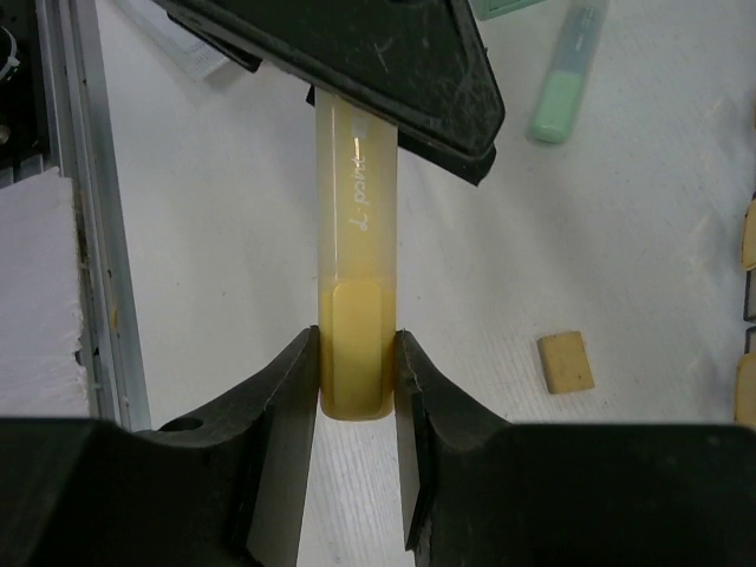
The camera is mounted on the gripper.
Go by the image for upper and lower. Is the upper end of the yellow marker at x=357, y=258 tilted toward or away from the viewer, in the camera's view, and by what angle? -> toward by 4 degrees
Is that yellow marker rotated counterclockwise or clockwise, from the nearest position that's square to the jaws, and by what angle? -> CCW by 1 degree
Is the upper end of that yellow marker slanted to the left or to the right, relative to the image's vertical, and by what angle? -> 0 degrees
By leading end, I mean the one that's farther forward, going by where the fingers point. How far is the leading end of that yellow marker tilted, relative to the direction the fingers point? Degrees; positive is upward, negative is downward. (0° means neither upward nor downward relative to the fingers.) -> 47
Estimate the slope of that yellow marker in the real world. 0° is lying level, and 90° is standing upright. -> 22 degrees
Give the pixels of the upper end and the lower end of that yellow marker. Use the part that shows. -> x=355, y=90 and x=358, y=420
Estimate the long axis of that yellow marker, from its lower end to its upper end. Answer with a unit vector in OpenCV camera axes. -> [0.00, -0.99, -0.12]
